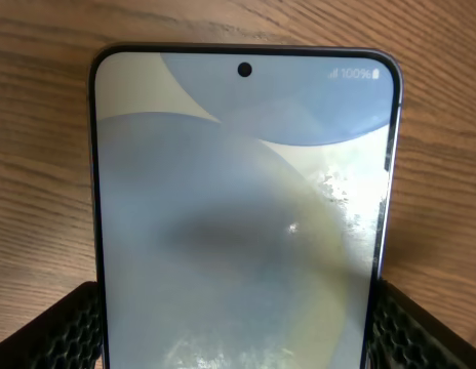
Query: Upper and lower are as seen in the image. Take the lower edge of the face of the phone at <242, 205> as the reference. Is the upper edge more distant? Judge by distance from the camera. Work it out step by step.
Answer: Normal (right, down, forward): [0.02, 0.22, -0.97]
Result: no
